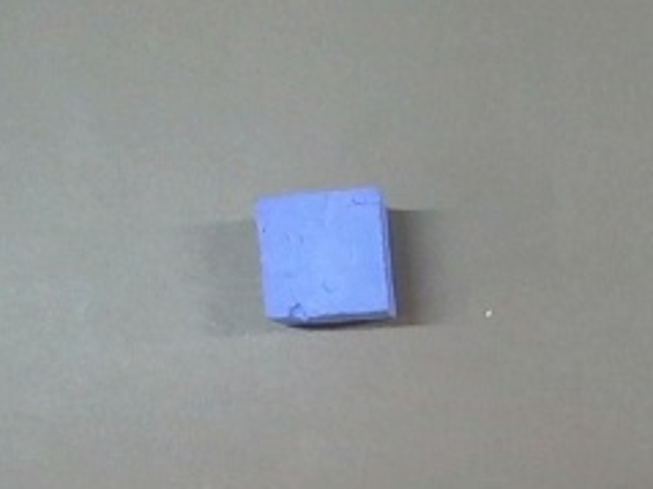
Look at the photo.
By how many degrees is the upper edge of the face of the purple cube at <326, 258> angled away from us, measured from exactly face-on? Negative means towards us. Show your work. Normal (right, down, forward): x=-0.11, y=-0.12, z=-0.99
Result: 6
